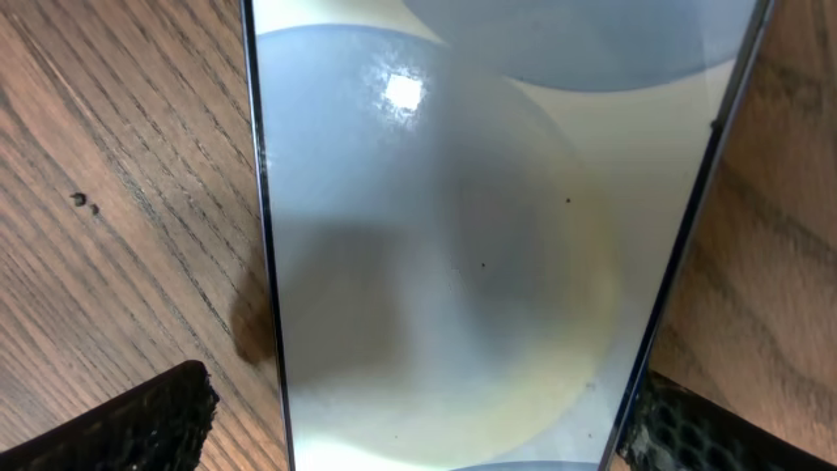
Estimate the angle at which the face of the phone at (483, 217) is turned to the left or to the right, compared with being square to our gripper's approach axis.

left by 6 deg

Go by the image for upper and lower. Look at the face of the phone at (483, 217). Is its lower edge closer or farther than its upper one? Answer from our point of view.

farther

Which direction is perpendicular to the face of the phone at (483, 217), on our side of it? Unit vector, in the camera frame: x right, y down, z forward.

x=-0.10, y=0.38, z=-0.92

